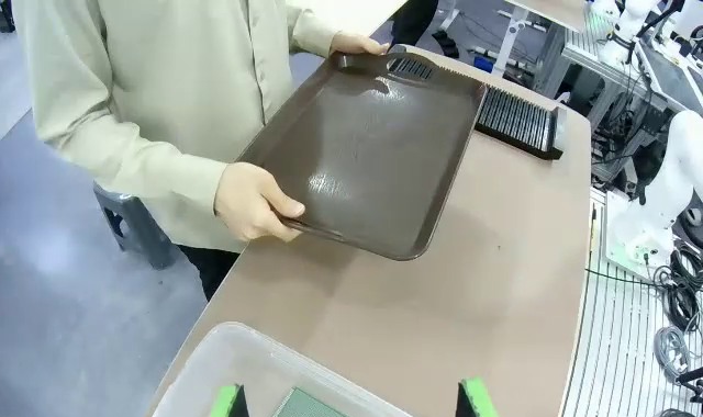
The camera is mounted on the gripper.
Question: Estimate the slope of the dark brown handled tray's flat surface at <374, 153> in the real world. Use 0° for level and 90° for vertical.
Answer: 7°

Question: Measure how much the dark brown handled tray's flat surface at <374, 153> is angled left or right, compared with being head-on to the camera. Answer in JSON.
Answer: {"direction": "none", "degrees": 0}

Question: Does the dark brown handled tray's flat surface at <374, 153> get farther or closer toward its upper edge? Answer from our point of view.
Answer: farther

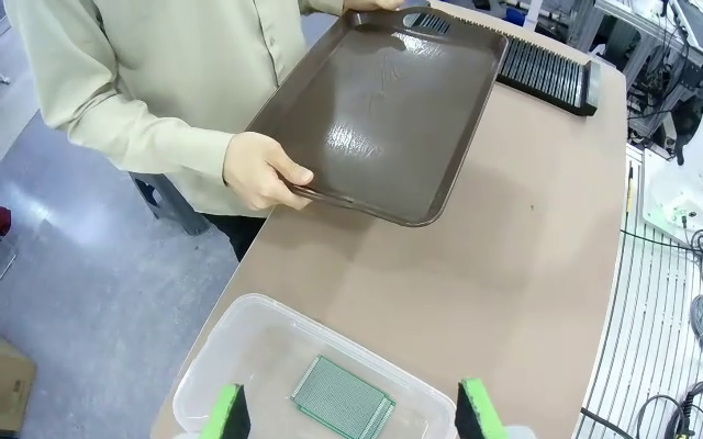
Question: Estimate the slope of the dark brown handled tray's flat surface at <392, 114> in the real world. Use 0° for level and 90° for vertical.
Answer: 7°

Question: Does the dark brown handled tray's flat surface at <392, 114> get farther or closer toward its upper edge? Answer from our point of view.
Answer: farther

